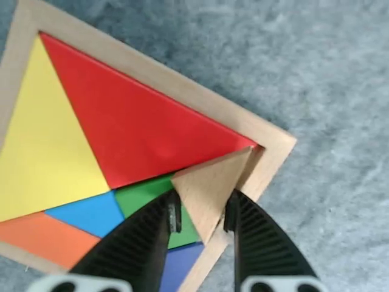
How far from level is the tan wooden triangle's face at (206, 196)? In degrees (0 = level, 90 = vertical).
4°

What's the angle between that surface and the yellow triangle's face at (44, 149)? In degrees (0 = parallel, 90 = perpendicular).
4°

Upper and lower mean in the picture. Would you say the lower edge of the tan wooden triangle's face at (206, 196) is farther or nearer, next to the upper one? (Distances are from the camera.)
Farther

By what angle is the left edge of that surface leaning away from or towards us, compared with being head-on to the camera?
Away from us by 2°

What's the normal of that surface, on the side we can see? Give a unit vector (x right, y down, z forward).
x=-0.07, y=0.37, z=-0.93

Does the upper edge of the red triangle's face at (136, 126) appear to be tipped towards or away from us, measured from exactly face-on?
Towards us

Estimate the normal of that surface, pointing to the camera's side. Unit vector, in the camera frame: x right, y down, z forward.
x=-0.04, y=0.30, z=-0.95

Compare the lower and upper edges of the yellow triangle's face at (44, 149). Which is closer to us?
The upper edge

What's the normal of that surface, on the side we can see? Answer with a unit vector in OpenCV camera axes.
x=-0.06, y=0.30, z=-0.95

